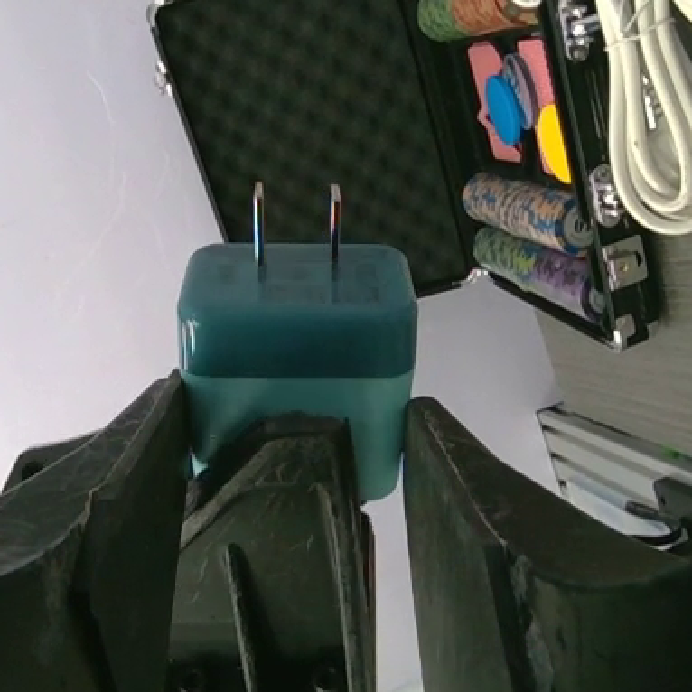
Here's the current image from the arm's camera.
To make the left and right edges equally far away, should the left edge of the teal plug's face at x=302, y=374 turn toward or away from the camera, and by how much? 0 deg
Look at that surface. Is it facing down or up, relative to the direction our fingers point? up
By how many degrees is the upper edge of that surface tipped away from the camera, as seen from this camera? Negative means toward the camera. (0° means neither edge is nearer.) -28
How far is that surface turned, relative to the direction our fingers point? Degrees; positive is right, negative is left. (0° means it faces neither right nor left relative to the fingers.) 1
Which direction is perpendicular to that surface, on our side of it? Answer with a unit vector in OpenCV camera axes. x=0.05, y=0.44, z=-0.90
